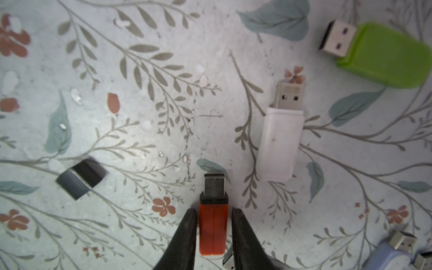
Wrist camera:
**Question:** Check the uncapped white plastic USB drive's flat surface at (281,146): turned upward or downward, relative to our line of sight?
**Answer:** Downward.

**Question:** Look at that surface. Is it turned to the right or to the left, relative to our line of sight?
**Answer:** To the right.

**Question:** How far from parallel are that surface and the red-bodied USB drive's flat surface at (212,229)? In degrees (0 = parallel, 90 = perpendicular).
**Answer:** 1°.

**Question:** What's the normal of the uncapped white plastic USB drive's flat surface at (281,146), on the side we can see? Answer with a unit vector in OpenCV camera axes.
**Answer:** (0.09, 0.27, -0.96)

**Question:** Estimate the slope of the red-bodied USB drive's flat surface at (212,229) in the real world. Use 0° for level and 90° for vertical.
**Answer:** 2°.

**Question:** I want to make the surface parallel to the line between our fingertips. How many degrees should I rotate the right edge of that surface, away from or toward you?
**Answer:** Turn it 4° toward me.

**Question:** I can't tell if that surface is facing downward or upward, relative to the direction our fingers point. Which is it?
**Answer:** Upward.

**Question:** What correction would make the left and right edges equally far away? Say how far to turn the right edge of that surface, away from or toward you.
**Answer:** Turn it 5° toward me.

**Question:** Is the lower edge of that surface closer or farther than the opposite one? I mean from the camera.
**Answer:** Farther.

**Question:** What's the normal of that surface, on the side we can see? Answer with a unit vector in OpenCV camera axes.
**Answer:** (0.08, 0.27, -0.96)

